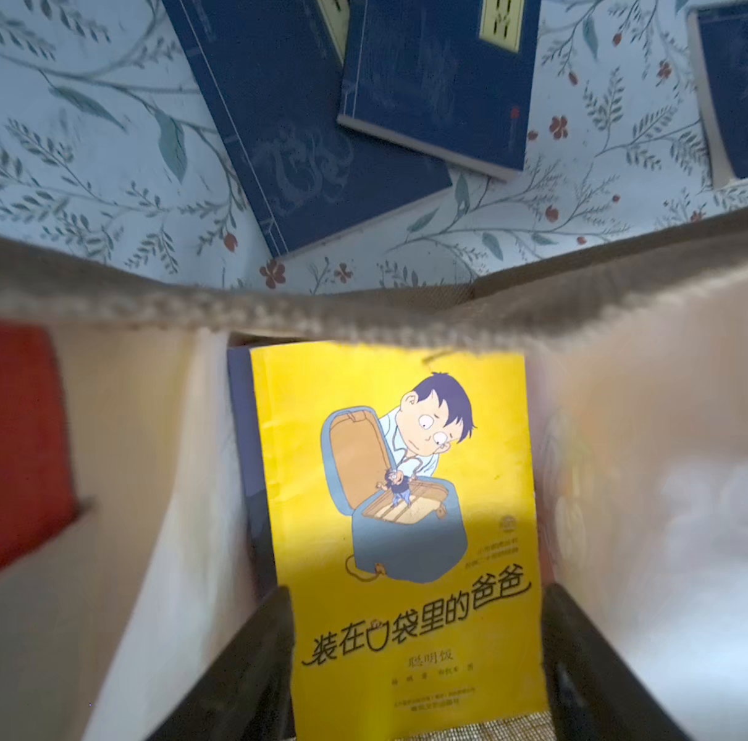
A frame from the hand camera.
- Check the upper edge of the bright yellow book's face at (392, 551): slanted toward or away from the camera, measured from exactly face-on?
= toward
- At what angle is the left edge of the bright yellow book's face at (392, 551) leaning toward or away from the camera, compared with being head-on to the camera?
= toward by 6°
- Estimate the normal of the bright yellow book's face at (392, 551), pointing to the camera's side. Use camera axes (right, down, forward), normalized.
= [0.04, 0.13, -0.99]
